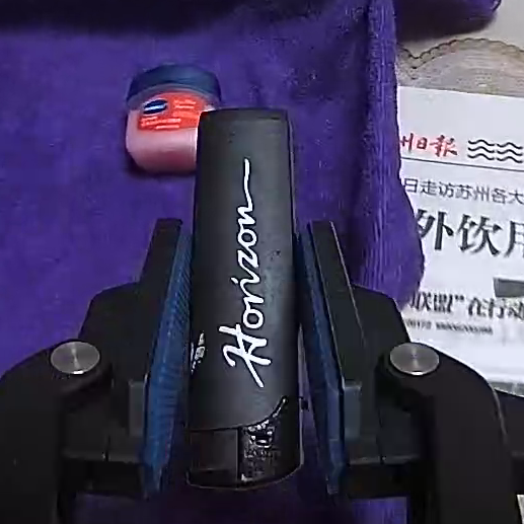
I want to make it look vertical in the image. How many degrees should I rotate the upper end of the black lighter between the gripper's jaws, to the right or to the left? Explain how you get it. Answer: Ends: upper <235, 109>; lower <247, 487>
Result: Turn it to the right by 2°.
